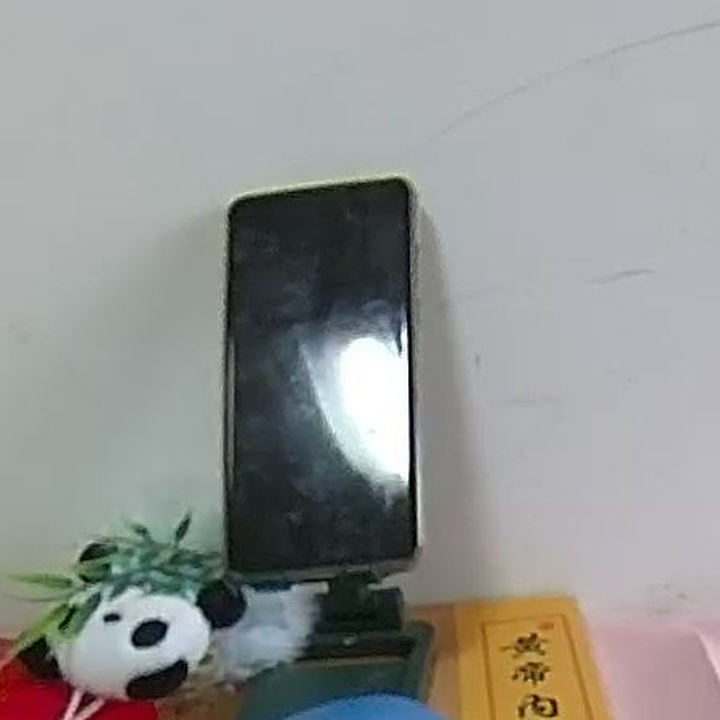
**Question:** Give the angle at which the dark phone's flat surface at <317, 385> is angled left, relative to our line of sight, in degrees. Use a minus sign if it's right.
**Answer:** 10

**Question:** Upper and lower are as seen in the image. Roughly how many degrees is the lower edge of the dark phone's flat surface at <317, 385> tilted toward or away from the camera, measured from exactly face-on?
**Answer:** toward the camera by 17°

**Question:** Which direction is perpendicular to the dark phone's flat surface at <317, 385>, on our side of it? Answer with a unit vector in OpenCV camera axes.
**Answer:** [-0.13, -0.31, -0.94]

